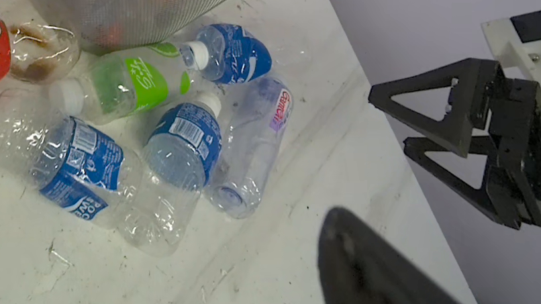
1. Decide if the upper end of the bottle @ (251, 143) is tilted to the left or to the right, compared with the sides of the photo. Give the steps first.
Ends: upper (275, 77); lower (227, 213)
Result: Right
